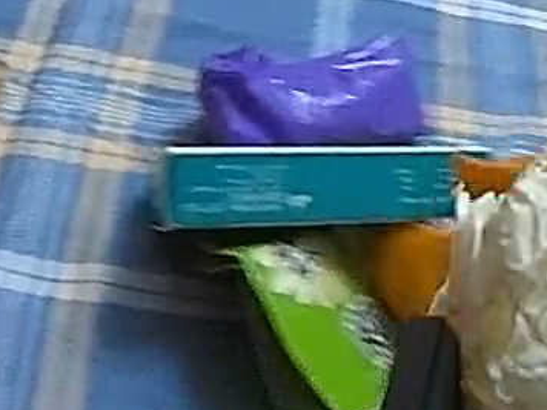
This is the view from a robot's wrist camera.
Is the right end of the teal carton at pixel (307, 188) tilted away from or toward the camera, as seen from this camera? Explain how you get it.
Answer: Ends: right (456, 183); left (158, 192)
Axis, left to right (right, down, forward): x=0.98, y=-0.04, z=0.20
Result: Away
